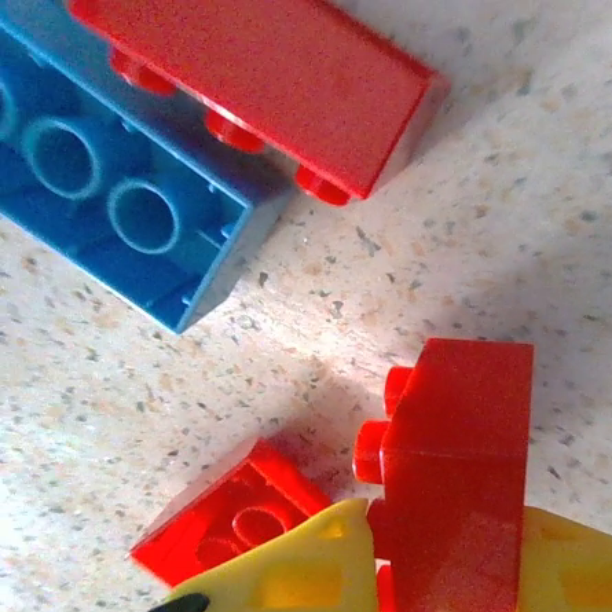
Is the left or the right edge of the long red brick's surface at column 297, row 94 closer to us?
Right.
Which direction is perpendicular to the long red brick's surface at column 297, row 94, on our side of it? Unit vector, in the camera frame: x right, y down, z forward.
x=-0.33, y=0.35, z=-0.88
